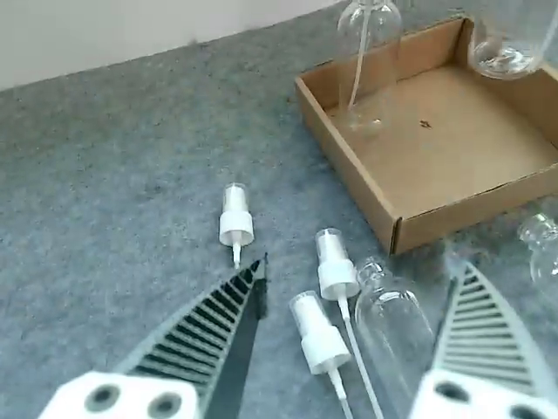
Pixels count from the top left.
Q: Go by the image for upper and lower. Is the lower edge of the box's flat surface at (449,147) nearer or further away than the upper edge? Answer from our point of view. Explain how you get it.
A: Normal (right, down, forward): x=-0.16, y=-0.57, z=-0.81
Result: Nearer
